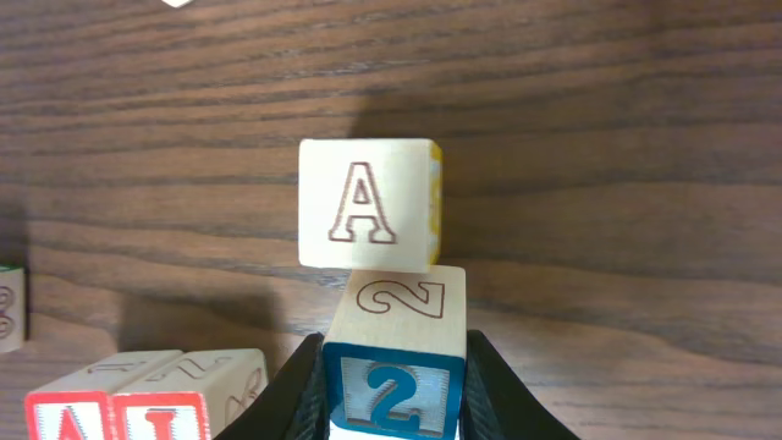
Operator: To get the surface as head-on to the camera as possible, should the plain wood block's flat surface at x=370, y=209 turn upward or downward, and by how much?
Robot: turn it up by 4°
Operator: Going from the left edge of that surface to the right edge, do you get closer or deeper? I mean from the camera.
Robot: closer
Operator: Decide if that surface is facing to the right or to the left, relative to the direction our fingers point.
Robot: left
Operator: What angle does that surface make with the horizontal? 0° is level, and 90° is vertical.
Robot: 3°
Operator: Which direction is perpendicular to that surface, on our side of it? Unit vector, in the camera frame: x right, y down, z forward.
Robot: [-0.18, 0.10, -0.98]
